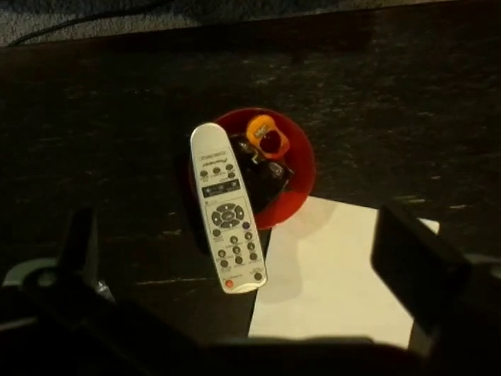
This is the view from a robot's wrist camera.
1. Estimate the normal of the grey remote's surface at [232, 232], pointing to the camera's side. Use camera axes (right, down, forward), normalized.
x=0.19, y=0.26, z=-0.95
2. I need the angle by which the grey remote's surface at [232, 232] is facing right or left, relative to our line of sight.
10° right.
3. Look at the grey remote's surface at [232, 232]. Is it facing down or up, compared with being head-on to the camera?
Down.
